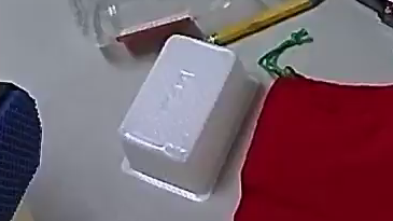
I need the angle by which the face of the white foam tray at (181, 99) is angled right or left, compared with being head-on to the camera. left by 13°
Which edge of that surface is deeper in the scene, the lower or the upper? the upper edge
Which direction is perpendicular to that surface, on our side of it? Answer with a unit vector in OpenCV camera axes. [-0.18, -0.48, -0.86]
